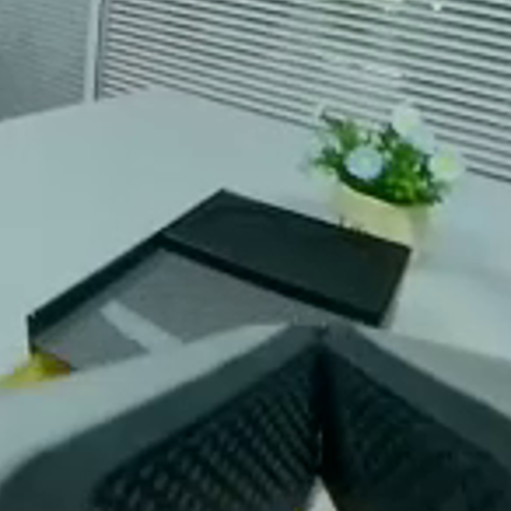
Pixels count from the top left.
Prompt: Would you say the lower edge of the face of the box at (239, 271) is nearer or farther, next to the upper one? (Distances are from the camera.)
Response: nearer

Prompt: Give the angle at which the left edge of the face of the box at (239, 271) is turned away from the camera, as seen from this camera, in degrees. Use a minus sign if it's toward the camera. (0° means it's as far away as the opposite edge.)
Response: -4

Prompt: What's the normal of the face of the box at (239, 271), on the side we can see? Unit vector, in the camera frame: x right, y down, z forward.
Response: [0.06, -0.81, -0.58]

